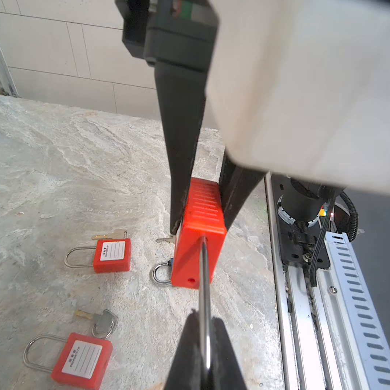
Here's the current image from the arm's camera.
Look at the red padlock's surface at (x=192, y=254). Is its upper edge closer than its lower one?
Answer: Yes.
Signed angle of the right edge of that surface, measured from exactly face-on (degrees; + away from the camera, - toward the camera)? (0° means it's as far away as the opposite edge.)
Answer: -4
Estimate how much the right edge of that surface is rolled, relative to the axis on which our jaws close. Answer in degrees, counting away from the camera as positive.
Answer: -2
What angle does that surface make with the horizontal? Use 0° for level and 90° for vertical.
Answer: 74 degrees.
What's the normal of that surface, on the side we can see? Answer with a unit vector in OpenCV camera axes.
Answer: x=-0.04, y=0.47, z=-0.88
